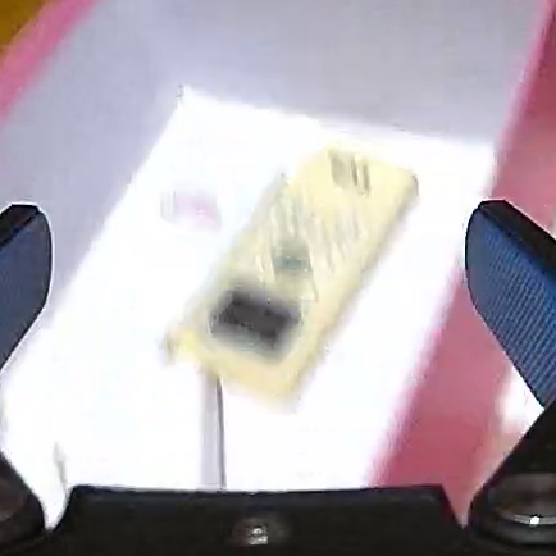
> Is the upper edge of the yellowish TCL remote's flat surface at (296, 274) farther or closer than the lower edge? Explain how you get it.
Normal (right, down, forward): x=-0.25, y=-0.53, z=-0.81
Result: Farther.
